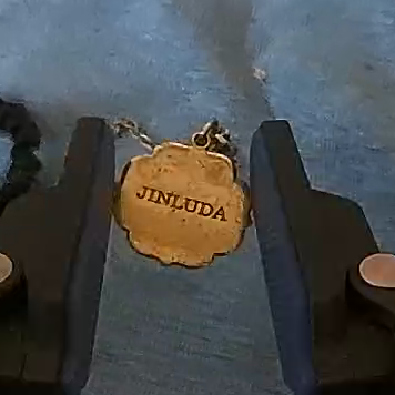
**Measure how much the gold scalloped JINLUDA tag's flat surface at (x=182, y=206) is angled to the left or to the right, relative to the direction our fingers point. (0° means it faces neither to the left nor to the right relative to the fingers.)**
6° left.

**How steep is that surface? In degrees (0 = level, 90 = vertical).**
19°.

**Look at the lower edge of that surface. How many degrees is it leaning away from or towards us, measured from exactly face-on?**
5° towards.

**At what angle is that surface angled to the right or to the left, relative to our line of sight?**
4° left.

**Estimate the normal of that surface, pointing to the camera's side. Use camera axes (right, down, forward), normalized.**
(-0.05, -0.10, -0.99)

